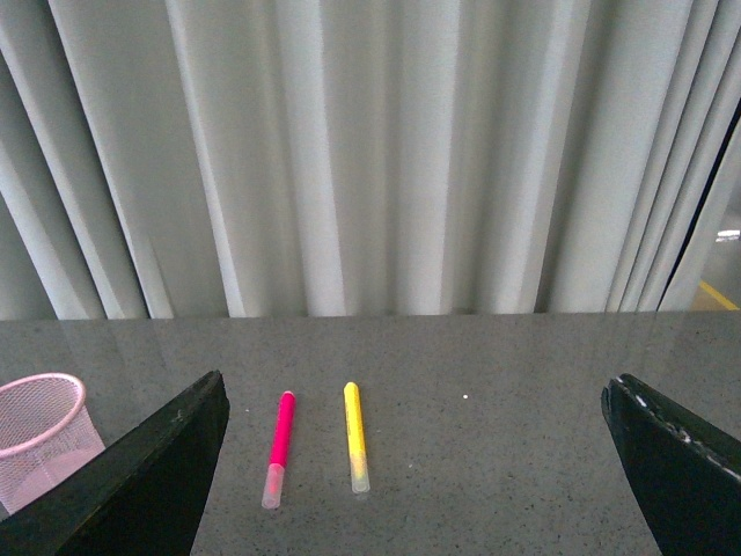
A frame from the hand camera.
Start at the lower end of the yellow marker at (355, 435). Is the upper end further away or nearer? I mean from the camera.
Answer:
further away
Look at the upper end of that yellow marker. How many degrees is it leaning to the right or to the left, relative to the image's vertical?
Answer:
6° to the left
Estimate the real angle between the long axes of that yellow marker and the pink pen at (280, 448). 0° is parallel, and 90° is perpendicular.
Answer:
4°
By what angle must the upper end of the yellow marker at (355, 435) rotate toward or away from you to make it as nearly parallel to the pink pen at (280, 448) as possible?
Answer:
0°
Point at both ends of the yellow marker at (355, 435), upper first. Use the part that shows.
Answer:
(350, 382) and (361, 492)
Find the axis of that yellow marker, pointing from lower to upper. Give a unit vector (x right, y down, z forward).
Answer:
x=-0.10, y=-0.51, z=0.86
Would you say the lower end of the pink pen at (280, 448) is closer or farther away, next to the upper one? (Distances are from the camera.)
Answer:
closer
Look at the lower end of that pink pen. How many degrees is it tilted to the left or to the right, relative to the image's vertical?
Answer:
9° to the left
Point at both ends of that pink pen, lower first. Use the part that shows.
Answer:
(270, 509) and (289, 391)
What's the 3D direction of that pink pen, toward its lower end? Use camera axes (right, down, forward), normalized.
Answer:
x=0.03, y=0.51, z=-0.86
